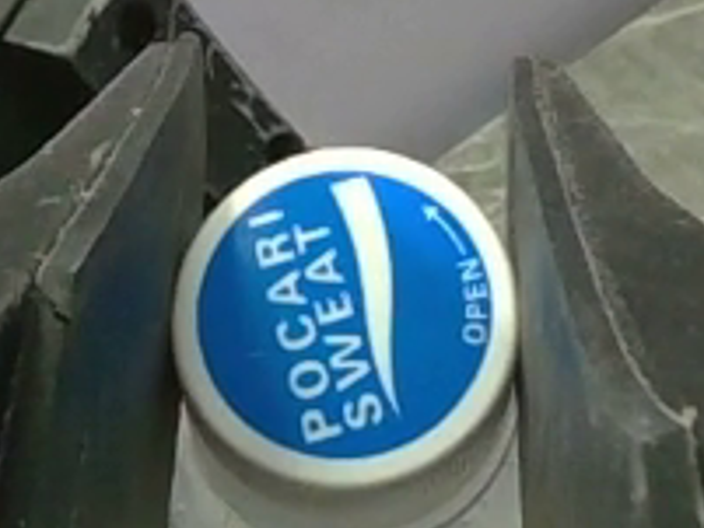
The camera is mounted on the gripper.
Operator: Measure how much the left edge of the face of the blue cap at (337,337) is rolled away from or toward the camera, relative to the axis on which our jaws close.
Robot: Away from the camera by 1 deg
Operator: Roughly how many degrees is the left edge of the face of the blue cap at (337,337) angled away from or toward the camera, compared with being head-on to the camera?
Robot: Away from the camera by 4 deg
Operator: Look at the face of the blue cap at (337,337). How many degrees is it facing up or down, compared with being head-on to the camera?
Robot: Up by 14 deg
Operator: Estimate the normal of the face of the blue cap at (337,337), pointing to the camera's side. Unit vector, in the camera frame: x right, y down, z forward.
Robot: (-0.06, -0.28, -0.96)
